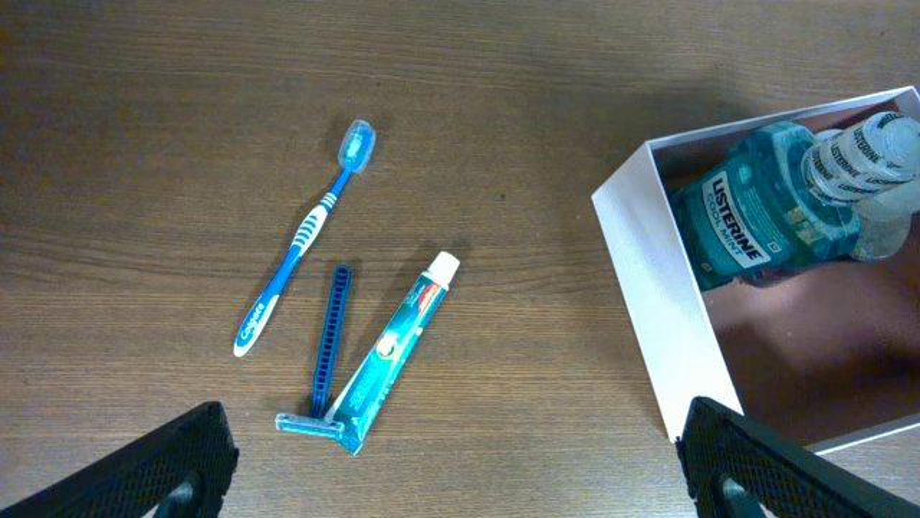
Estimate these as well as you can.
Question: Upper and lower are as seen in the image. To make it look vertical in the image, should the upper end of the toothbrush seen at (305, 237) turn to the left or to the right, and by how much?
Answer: turn it to the left by 31 degrees

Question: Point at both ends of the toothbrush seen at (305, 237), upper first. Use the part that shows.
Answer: (373, 126) and (234, 355)

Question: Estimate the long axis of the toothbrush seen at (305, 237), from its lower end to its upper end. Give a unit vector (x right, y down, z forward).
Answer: [0.44, -0.87, 0.23]

